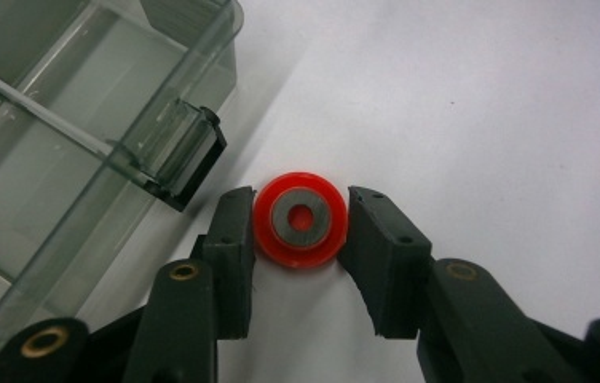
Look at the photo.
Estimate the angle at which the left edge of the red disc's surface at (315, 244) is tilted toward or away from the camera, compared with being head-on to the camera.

toward by 6°

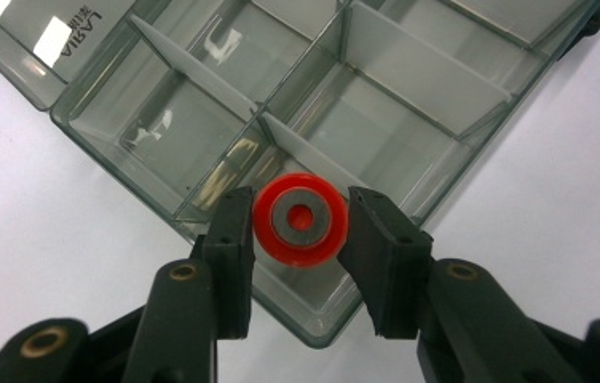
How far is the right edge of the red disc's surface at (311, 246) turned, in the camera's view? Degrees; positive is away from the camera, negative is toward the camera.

3

